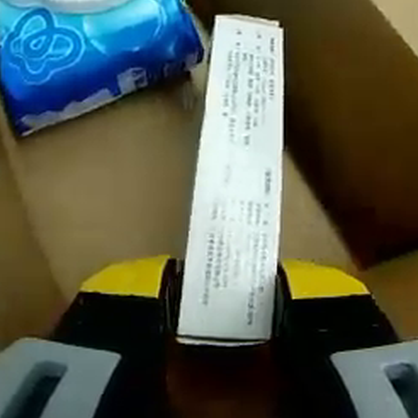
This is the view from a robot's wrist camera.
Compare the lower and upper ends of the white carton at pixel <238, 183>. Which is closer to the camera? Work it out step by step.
Ends: upper <250, 17>; lower <220, 346>
Axis, lower to upper (right, down, forward): [0.11, -0.97, 0.19]
Result: lower
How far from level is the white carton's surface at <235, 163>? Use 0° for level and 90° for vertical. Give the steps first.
Normal (right, down, forward): [0.11, -0.18, -0.98]
Up: [0.16, -0.19, -0.97]
Result: 3°
